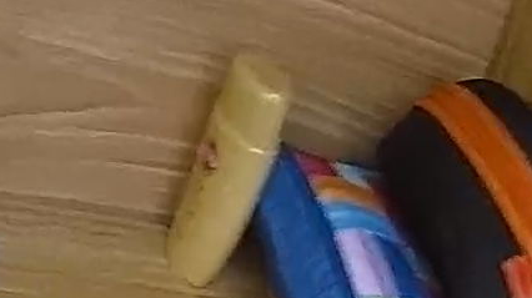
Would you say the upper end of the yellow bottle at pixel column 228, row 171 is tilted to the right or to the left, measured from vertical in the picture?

Right

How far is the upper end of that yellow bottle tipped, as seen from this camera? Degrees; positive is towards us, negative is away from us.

28

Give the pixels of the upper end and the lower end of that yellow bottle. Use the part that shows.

column 264, row 58 and column 186, row 282

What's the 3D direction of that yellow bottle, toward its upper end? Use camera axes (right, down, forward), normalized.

x=0.34, y=-0.84, z=-0.42

